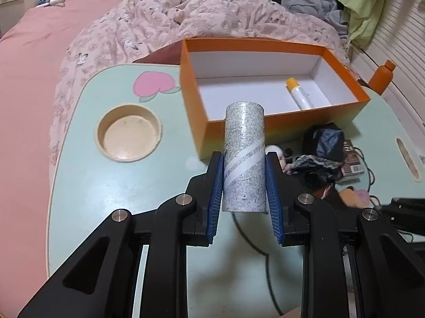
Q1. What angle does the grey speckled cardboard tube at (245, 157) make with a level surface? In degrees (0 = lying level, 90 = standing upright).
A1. 15°

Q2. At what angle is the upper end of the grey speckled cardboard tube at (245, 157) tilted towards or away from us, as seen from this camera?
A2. away by 15°

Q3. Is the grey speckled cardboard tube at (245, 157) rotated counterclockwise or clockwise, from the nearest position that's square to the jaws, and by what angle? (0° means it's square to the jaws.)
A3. 0°

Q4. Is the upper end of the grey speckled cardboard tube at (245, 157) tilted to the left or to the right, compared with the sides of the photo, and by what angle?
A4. 0°

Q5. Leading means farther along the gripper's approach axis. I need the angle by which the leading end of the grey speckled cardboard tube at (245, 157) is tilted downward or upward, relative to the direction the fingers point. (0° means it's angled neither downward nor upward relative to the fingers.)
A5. up by 46°

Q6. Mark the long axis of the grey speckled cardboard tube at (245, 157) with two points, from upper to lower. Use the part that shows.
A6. (245, 101) and (245, 212)

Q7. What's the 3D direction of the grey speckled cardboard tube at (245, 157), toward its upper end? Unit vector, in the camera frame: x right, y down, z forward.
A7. x=0.05, y=-0.97, z=0.24

